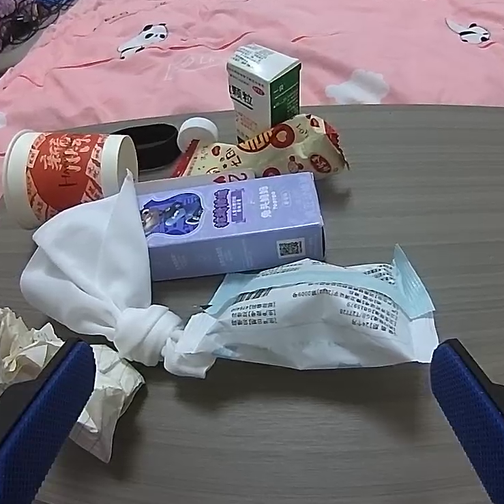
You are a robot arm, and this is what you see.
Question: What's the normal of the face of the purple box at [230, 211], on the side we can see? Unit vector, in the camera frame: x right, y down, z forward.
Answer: x=-0.14, y=-0.60, z=-0.78

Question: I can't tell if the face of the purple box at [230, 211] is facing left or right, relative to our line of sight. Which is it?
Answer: Left

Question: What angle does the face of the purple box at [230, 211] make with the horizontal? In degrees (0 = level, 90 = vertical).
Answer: 0°

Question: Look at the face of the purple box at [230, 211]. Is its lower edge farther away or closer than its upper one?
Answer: Closer

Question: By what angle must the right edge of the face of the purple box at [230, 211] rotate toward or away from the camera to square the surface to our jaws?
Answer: Turn it away from the camera by 7°

